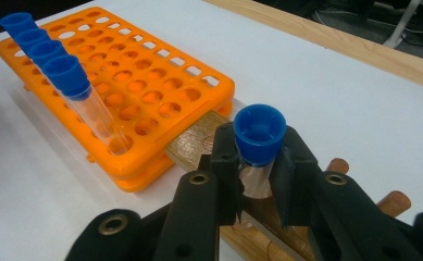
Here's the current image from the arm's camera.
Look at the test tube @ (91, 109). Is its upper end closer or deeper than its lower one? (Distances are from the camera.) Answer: Closer.
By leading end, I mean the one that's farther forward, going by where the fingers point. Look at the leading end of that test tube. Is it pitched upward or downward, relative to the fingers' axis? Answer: Down.
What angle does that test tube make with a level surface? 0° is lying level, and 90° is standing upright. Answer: 86 degrees.
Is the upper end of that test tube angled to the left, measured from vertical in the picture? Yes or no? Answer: Yes.
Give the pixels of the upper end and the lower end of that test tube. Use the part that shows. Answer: (53, 59) and (123, 152)
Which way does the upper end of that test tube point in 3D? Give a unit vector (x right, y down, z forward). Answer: [-0.08, -0.58, -0.81]
